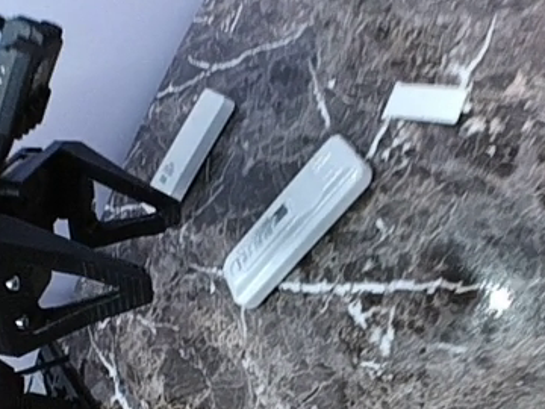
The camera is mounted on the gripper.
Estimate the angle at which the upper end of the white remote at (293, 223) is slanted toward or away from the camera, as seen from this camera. 16 deg toward
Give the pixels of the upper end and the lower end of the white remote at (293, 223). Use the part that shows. (358, 152) and (229, 295)
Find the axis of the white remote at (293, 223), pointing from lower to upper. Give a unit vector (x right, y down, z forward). [0.64, -0.72, -0.27]
